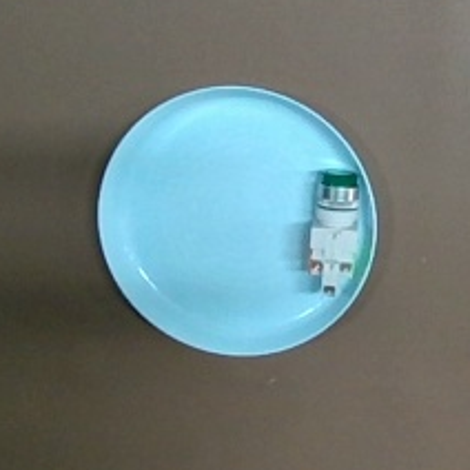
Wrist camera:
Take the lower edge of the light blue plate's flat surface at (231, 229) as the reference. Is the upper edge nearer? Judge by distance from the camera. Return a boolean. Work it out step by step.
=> Normal (right, down, forward): (-0.17, 0.25, -0.95)
Result: True
